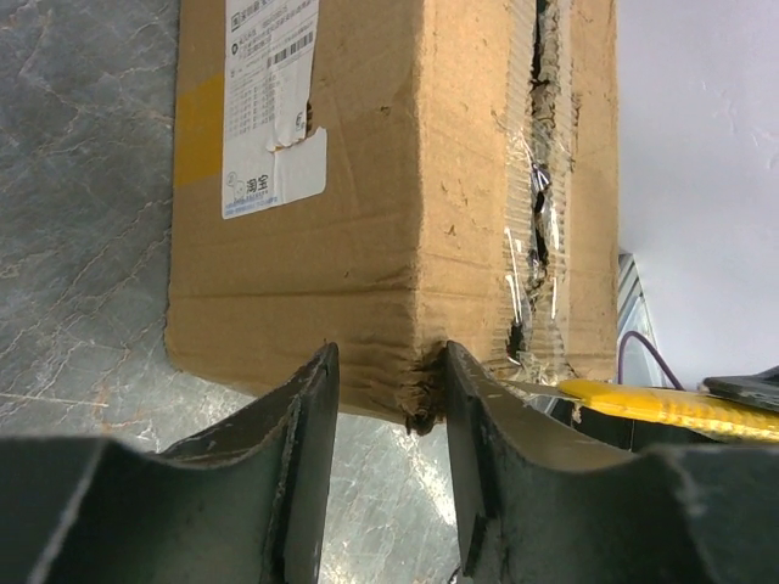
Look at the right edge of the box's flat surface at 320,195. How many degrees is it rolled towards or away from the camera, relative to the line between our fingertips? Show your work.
Normal (right, down, forward): [-0.70, -0.03, -0.71]
Line between the fingertips: [1.00, -0.01, -0.01]
Result: 44° towards the camera
